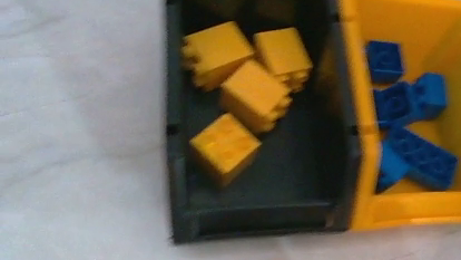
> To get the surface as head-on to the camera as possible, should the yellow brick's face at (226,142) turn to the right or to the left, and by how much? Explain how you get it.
Normal (right, down, forward): [0.13, -0.38, -0.92]
Result: Turn it left by 7°
